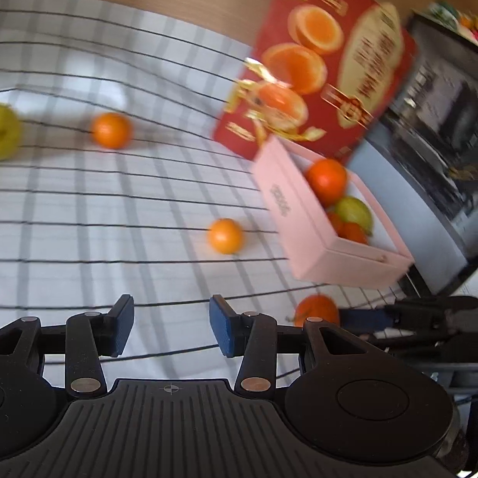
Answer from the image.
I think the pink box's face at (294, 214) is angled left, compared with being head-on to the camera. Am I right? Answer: Yes.
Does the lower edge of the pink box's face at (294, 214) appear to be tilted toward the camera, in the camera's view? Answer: Yes.
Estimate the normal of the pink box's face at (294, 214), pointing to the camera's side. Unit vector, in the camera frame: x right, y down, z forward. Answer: x=-0.85, y=-0.18, z=-0.50
